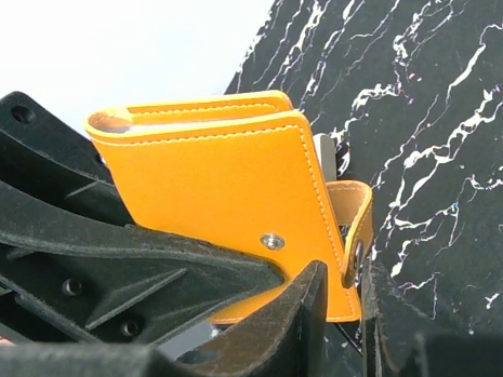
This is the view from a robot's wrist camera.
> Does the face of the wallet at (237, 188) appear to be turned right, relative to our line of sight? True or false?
False
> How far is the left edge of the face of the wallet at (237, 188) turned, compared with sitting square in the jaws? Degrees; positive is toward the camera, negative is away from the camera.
-6
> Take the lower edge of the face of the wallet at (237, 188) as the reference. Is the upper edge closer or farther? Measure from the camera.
Closer
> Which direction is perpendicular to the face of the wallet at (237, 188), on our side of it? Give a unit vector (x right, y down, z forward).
[-0.27, 0.63, -0.73]
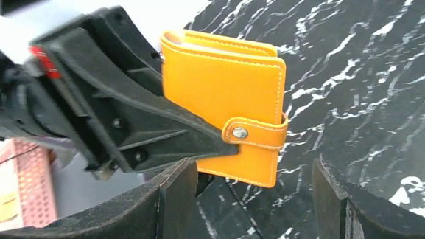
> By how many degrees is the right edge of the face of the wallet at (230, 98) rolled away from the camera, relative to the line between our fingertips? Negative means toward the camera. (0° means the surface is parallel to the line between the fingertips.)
-15
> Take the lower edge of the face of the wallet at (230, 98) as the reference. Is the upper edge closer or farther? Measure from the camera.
Closer
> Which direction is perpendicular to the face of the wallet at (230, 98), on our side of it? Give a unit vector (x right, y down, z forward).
[-0.38, 0.57, -0.73]
